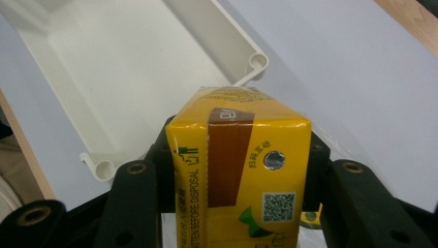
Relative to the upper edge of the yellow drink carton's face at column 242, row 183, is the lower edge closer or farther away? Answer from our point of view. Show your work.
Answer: Normal (right, down, forward): x=0.00, y=0.22, z=-0.97
Result: farther away
